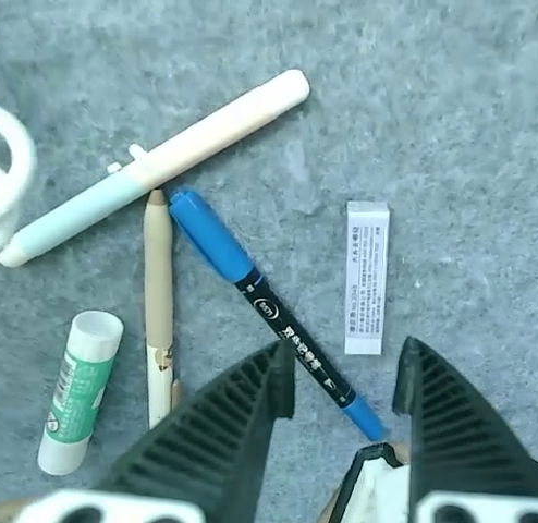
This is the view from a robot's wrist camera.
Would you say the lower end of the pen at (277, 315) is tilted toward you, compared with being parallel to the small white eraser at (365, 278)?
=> yep
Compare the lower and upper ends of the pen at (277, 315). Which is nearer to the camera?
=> upper
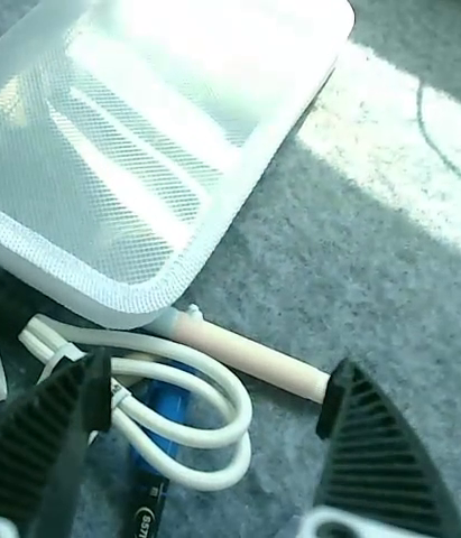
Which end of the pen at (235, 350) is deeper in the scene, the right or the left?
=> right
